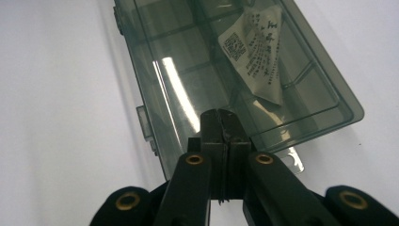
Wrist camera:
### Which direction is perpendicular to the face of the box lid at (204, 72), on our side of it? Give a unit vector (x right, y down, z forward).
(-0.05, -0.30, -0.95)

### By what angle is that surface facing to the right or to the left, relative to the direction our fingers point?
4° left

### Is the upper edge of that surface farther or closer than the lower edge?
farther

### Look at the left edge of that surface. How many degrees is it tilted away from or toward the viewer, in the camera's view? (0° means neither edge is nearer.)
2° away

